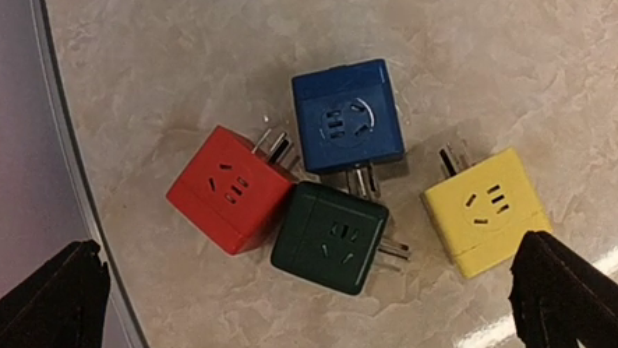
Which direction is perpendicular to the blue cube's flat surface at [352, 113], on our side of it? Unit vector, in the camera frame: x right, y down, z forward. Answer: (-0.18, -0.07, -0.98)
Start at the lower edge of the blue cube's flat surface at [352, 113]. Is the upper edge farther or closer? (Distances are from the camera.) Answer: farther
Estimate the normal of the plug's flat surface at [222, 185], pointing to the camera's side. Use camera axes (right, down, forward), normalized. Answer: (-0.19, -0.06, -0.98)
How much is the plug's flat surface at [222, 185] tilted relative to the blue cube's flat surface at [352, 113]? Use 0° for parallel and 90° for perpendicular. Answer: 1 degree
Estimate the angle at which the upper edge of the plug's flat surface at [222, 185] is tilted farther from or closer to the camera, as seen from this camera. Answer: farther from the camera by 3 degrees
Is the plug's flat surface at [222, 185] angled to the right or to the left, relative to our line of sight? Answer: to the left
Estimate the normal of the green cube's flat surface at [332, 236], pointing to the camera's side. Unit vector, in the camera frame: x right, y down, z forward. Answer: (-0.18, -0.05, -0.98)
